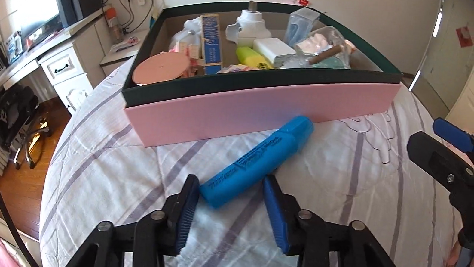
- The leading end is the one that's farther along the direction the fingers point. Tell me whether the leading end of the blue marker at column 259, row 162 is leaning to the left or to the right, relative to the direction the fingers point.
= Right
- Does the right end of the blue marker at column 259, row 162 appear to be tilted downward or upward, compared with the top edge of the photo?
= Up
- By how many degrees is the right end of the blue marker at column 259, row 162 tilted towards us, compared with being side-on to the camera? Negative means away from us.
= -24
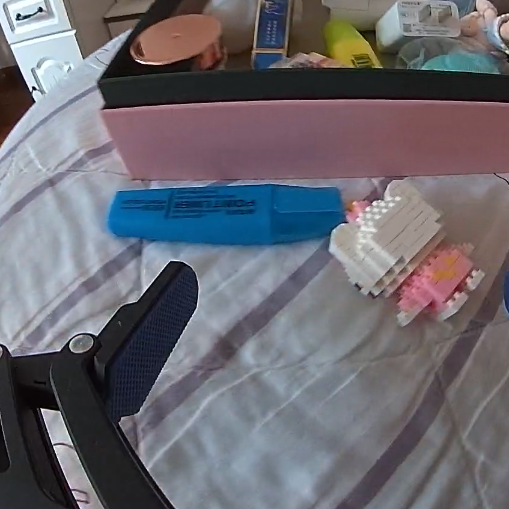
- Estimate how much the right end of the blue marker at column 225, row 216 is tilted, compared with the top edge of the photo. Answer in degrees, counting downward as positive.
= 0
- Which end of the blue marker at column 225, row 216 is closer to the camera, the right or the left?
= Right
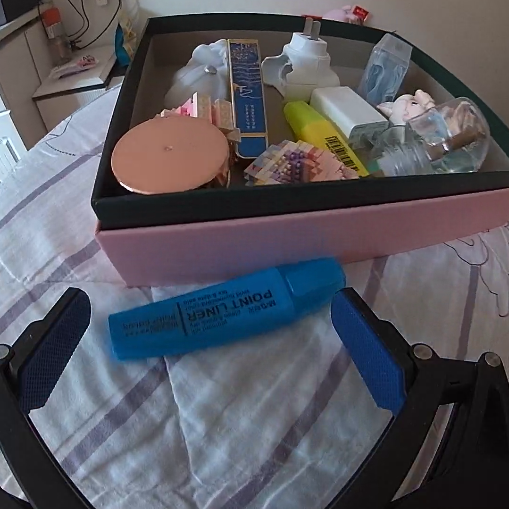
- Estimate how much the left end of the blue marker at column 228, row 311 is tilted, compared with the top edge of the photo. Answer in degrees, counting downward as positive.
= 17
